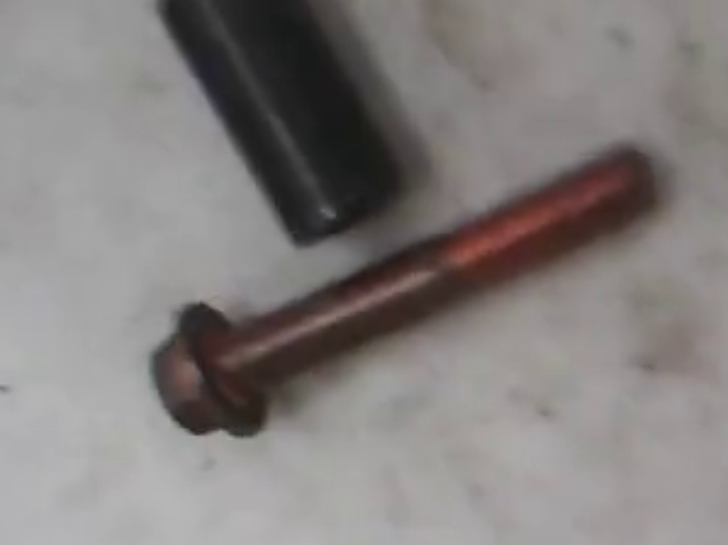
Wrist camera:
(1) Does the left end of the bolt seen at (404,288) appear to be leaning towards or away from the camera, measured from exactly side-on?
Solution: away
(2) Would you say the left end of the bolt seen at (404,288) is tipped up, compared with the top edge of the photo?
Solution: no
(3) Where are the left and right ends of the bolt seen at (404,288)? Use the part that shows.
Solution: (162,399) and (655,171)
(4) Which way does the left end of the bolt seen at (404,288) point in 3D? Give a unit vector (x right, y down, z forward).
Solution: (-0.86, 0.40, 0.30)
